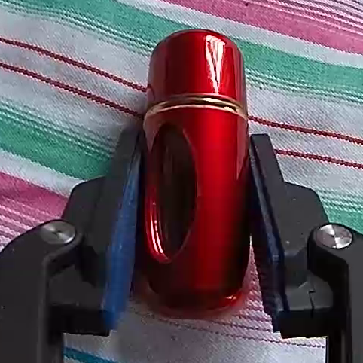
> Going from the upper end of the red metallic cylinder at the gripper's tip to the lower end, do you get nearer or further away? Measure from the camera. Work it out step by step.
Ends: lower (192, 312); upper (195, 30)
Axis, upper to lower (right, down, forward): (-0.02, 0.99, -0.13)
Result: nearer
